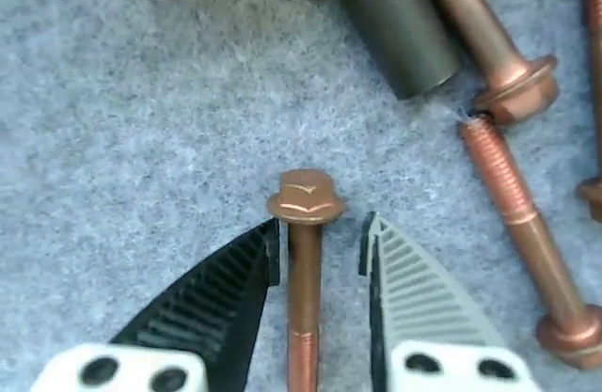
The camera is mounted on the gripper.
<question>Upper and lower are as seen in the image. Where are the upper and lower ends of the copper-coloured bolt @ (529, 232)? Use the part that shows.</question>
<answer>(473, 118) and (593, 368)</answer>
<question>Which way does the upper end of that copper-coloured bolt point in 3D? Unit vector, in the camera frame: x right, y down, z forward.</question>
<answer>x=-0.48, y=-0.86, z=-0.17</answer>
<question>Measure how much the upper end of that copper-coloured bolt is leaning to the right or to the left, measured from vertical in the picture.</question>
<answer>Left by 26°.</answer>
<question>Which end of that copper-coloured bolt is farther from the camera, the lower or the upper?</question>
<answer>Lower.</answer>
